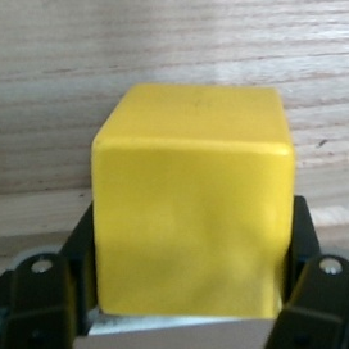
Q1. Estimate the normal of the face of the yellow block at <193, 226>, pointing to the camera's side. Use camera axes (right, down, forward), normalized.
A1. x=-0.12, y=0.39, z=-0.91

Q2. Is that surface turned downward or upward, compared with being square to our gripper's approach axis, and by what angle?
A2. 1 degree downward

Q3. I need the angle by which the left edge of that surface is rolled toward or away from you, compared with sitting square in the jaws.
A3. 1 degree away from me

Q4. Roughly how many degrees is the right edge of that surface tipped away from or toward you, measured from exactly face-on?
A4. 5 degrees toward me

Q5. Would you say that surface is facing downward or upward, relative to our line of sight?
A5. Downward

